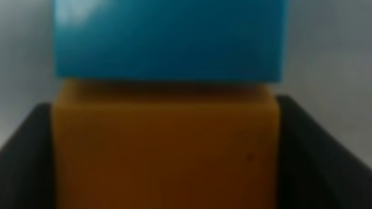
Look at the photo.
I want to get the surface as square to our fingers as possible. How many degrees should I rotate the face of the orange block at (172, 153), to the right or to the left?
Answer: turn it 2 degrees right
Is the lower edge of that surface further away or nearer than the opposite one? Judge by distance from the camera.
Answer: further away
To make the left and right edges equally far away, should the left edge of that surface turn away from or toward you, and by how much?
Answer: turn it 2 degrees away from me
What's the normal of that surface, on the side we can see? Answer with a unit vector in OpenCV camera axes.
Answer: [0.05, 0.35, -0.94]
